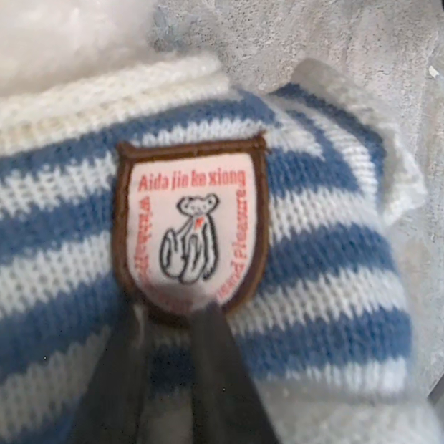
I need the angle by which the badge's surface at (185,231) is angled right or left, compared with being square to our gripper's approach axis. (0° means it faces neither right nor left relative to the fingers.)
right by 4°
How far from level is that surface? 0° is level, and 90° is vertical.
22°
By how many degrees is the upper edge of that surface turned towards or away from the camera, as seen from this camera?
towards the camera by 4°
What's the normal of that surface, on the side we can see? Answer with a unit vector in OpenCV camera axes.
(0.16, 0.04, -0.99)
